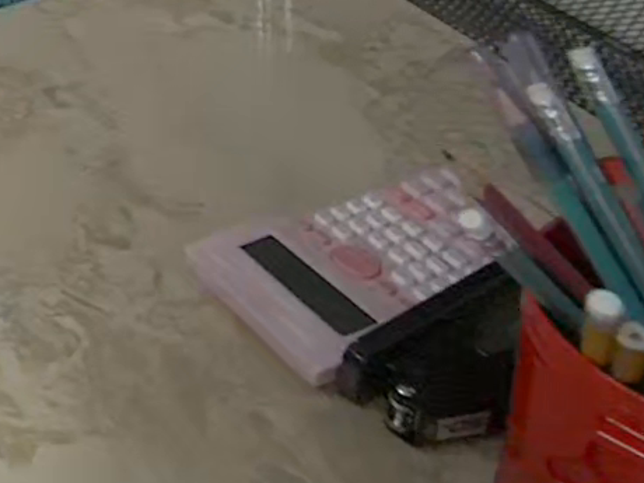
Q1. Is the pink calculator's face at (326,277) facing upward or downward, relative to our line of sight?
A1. upward

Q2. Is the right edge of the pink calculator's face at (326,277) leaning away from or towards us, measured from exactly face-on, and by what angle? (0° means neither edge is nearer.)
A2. 7 deg away from us

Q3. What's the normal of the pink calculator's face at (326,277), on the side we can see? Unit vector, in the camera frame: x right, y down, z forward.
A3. x=0.07, y=-0.75, z=-0.65

